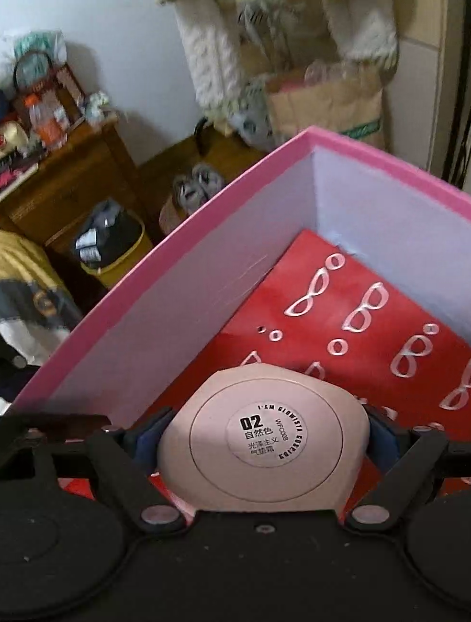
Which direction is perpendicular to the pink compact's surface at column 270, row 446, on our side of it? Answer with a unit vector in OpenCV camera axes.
x=-0.08, y=-0.76, z=-0.65
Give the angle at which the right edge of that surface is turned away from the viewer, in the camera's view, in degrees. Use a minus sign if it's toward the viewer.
-1
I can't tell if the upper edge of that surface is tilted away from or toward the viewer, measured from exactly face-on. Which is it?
Away from the viewer.
